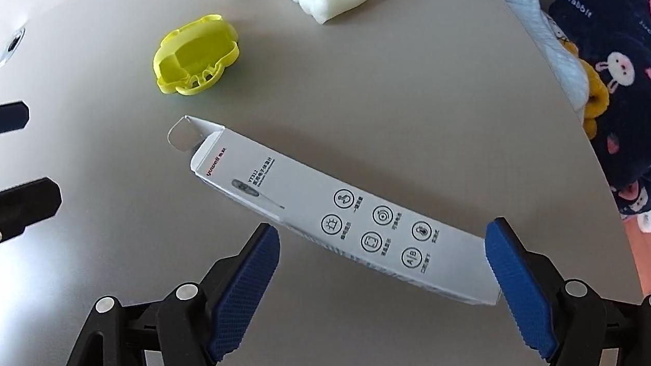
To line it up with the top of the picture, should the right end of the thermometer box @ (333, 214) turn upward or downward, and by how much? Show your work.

Ends: right (504, 282); left (171, 127)
Result: Turn it 25 degrees up

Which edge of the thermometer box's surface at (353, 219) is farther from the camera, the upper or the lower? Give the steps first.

Normal (right, down, forward): (-0.06, -0.30, -0.95)
Result: Upper

